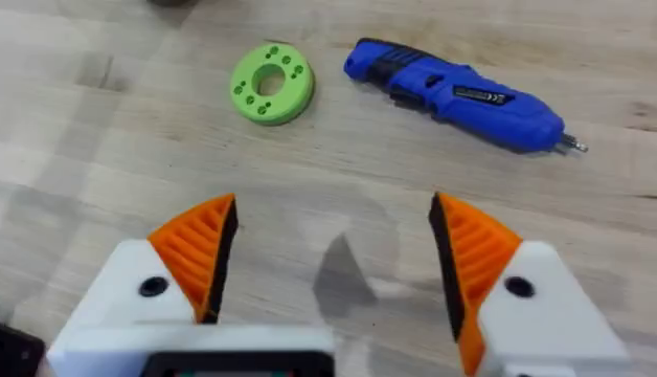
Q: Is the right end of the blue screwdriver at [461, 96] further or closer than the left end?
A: closer
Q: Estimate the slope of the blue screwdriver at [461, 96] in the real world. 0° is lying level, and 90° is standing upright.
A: 2°
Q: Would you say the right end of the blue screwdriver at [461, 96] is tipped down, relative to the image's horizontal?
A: yes
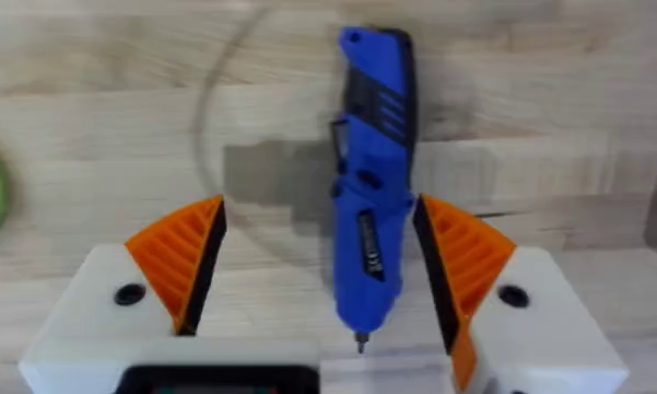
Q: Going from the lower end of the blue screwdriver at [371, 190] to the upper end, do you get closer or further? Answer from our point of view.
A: closer
